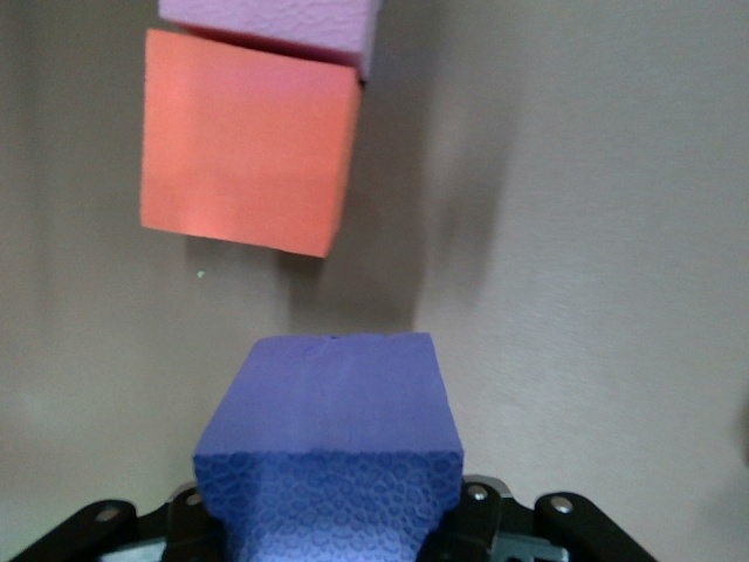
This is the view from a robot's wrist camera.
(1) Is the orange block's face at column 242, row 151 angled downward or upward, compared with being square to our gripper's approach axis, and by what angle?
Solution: Downward by 12°
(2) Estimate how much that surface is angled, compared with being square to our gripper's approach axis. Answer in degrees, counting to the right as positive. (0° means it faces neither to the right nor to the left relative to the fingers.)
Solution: 0
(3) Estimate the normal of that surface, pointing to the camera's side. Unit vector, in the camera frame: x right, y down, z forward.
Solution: (0.00, 0.32, -0.95)
